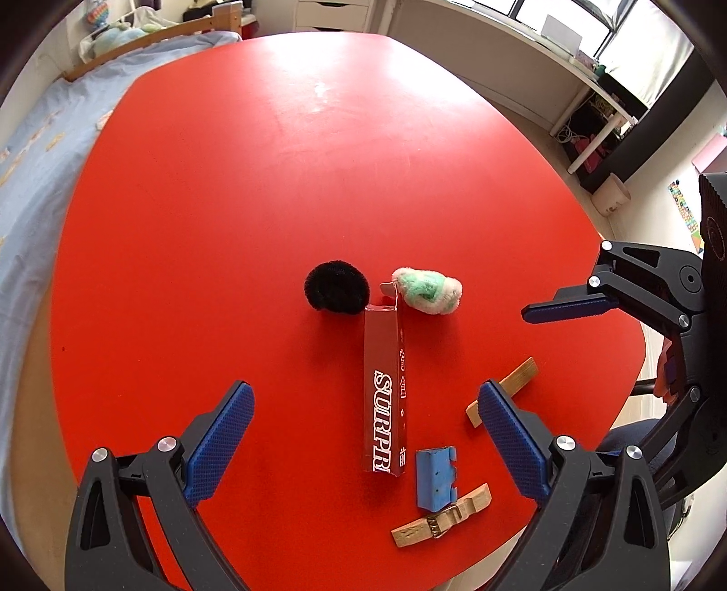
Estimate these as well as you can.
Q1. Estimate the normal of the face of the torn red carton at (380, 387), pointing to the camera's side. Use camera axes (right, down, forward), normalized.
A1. [0.18, -0.39, -0.90]

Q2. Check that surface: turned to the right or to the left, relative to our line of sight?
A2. To the right

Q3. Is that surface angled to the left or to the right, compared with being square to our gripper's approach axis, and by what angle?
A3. To the right by 13 degrees

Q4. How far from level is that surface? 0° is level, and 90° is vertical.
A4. 1 degree

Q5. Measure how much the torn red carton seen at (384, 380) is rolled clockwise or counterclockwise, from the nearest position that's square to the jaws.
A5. 0 degrees

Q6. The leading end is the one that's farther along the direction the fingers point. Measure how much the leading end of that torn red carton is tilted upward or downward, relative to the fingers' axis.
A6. Upward by 55 degrees

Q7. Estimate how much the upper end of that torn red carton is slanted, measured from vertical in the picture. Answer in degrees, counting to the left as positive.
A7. 1

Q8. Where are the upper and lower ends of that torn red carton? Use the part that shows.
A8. (382, 283) and (385, 476)

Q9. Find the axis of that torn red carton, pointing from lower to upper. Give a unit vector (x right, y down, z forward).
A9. [0.00, -0.92, 0.39]

